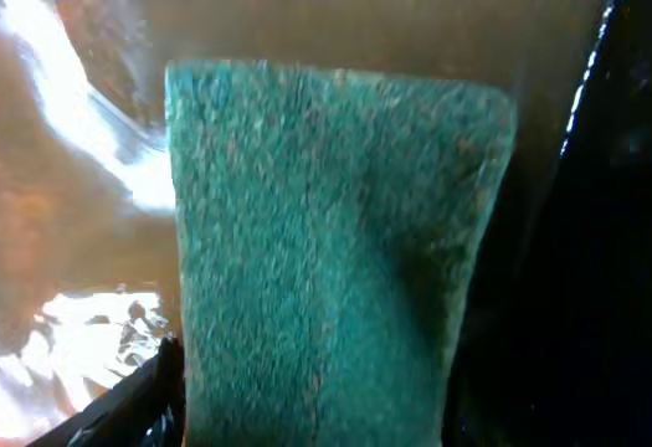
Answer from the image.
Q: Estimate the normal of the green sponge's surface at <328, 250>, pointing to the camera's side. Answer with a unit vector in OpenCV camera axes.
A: (-0.01, 0.23, -0.97)
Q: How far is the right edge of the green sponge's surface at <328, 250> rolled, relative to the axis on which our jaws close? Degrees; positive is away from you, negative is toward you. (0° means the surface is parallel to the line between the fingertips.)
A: -3
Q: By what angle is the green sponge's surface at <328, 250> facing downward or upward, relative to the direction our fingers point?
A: up by 13°
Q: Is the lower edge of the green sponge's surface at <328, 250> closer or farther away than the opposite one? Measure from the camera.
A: farther away
